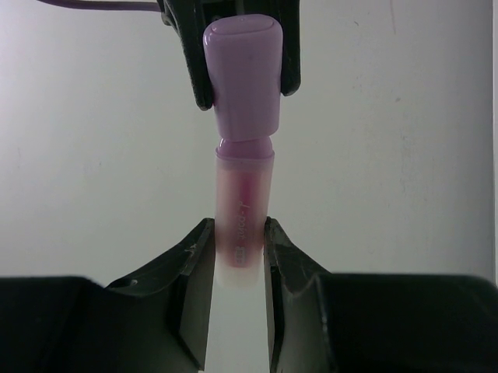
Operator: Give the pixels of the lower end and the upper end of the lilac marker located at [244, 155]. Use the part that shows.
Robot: [242, 285] and [247, 14]
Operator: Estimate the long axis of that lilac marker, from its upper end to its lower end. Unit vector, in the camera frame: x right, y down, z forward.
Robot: x=-0.03, y=0.87, z=0.49
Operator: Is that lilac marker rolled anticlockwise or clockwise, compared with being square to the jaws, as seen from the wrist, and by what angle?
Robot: 2° clockwise
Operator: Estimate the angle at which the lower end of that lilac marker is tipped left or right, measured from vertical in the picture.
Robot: 1° left
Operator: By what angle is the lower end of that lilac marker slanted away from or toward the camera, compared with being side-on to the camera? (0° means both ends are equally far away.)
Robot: 29° away from the camera
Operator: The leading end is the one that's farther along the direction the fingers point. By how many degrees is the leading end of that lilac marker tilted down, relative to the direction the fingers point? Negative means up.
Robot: -69
